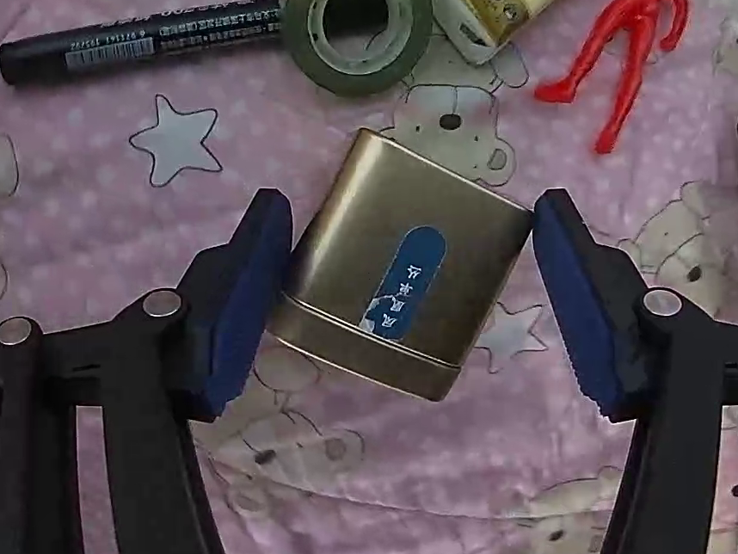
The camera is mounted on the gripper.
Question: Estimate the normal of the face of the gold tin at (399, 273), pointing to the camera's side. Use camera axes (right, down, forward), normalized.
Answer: (0.09, 0.25, -0.96)

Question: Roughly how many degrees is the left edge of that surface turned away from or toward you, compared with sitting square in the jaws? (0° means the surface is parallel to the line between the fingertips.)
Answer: 9 deg toward.

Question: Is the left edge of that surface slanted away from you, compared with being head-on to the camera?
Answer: No.

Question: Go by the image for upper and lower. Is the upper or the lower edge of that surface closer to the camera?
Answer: Upper.

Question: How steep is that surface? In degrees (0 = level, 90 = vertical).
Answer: 10 deg.

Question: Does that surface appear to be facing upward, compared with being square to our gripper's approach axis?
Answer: Yes.

